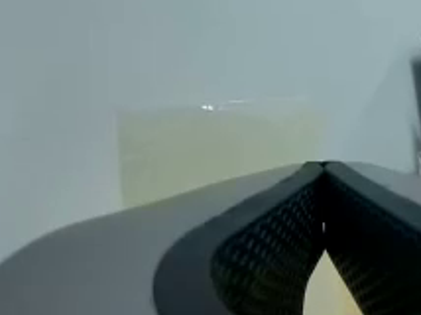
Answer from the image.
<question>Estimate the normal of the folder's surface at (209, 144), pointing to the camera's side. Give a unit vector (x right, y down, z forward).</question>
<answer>[0.27, 0.18, -0.95]</answer>
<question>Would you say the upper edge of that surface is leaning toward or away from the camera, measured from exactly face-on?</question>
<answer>toward</answer>
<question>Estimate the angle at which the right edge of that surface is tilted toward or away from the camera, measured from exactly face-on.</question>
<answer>16° away</answer>
